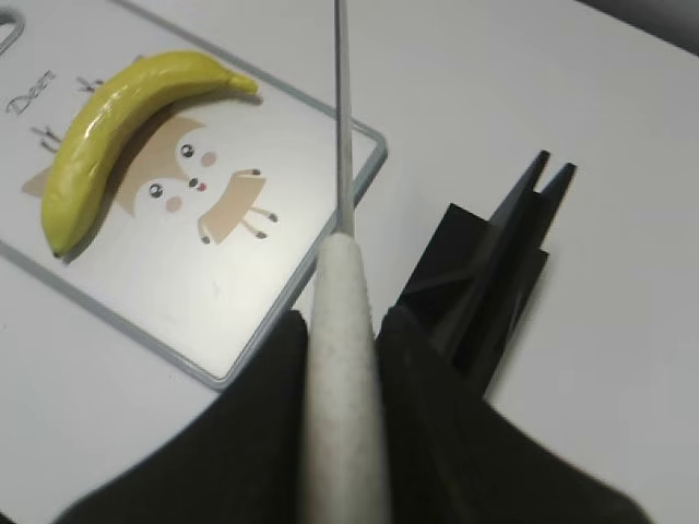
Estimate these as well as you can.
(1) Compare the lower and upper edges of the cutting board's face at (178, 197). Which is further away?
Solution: upper
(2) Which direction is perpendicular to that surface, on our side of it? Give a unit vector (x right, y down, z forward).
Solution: [0.02, -0.27, -0.96]
